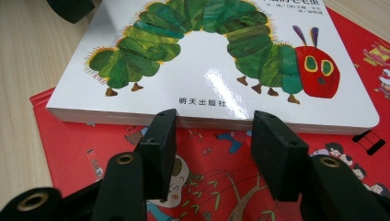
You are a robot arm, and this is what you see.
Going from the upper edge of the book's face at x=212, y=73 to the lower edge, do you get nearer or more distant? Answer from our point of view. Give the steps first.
Normal (right, down, forward): [0.02, -0.49, -0.87]
Result: Nearer.

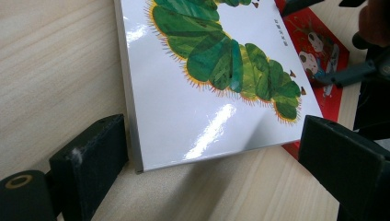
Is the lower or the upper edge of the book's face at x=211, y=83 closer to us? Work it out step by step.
Normal (right, down, forward): [0.40, -0.31, -0.86]
Result: Lower.

